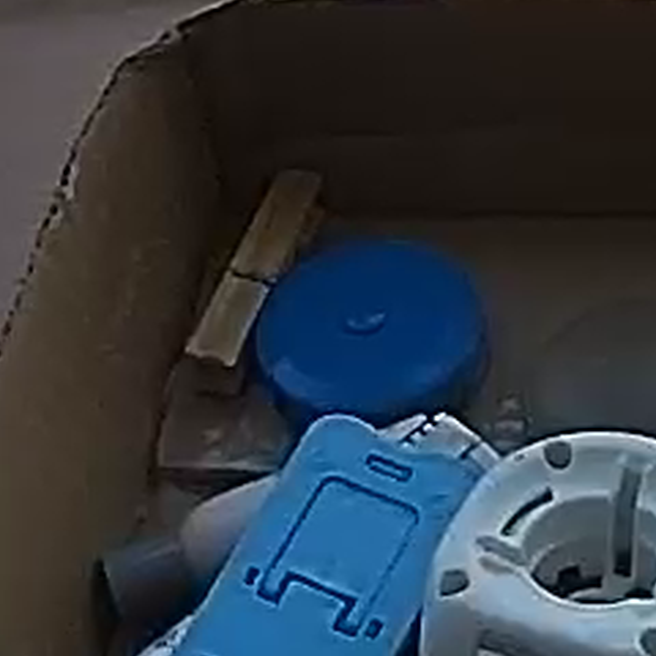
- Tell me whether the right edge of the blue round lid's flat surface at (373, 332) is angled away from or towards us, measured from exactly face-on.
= Towards
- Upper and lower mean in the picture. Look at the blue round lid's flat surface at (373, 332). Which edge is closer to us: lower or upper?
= Lower
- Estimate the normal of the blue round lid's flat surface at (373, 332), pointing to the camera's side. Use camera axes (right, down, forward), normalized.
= [-0.19, -0.67, -0.72]
